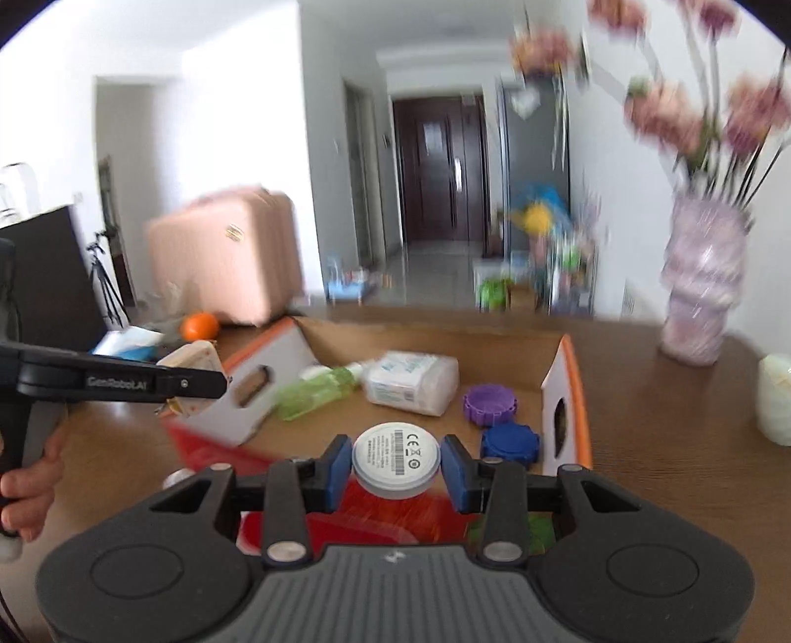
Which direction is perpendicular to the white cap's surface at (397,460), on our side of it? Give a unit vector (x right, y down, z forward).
(-0.05, -0.74, -0.68)

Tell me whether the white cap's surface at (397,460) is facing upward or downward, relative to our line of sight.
Upward.

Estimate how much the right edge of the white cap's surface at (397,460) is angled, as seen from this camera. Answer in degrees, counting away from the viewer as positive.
-3

